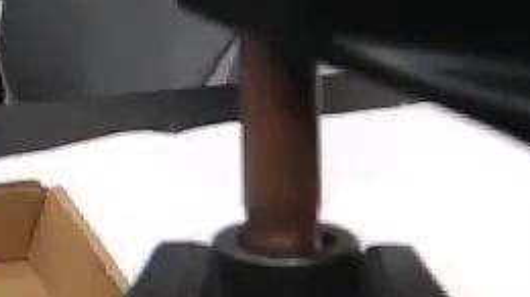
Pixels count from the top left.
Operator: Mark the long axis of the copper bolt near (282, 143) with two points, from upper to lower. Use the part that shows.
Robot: (279, 33) and (285, 256)
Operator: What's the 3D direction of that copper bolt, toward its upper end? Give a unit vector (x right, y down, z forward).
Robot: (-0.03, -0.99, -0.12)
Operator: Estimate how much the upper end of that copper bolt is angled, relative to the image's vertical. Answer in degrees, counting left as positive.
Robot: 2
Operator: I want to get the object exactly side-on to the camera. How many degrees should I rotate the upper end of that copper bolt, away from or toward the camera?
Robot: Turn it away from the camera by 7 degrees.
